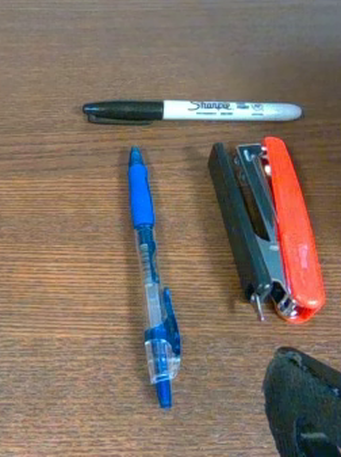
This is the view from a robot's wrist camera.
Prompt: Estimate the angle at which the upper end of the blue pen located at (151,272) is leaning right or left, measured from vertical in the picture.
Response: left by 9 degrees

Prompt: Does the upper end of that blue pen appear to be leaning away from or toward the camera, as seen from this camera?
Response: away

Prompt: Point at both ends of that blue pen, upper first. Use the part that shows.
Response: (132,147) and (171,407)

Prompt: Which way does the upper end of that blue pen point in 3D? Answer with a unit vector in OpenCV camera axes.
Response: [-0.16, -0.86, 0.49]

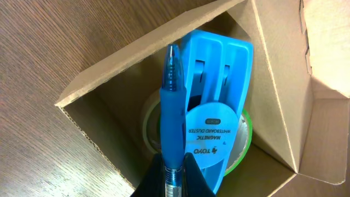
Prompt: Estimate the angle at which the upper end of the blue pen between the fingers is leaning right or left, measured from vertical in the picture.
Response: 0 degrees

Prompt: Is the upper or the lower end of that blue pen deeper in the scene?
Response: lower

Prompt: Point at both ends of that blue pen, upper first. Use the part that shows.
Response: (173,44) and (174,196)

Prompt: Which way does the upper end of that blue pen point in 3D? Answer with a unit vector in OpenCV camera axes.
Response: [0.00, -0.95, -0.32]

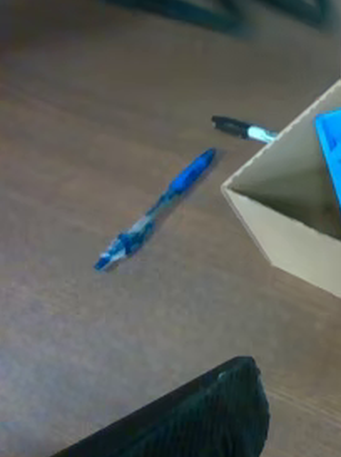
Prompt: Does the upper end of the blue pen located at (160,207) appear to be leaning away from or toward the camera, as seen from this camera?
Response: away

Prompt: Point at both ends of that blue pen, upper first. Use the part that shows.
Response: (214,149) and (101,271)

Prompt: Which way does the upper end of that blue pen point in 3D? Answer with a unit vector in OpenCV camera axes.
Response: [0.57, -0.77, 0.28]

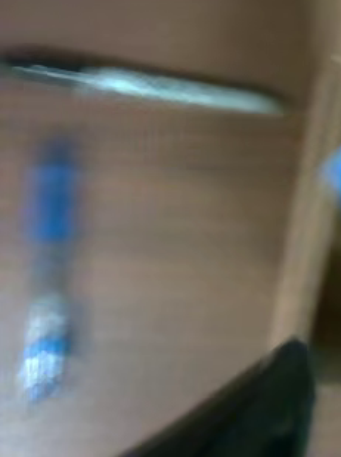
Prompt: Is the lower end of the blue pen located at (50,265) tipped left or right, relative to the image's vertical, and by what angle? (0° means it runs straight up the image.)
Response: left by 2 degrees

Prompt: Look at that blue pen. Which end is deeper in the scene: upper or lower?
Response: lower

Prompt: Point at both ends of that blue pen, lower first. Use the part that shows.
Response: (45,399) and (54,140)

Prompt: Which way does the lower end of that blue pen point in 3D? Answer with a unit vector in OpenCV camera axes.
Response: [-0.02, 0.99, 0.15]

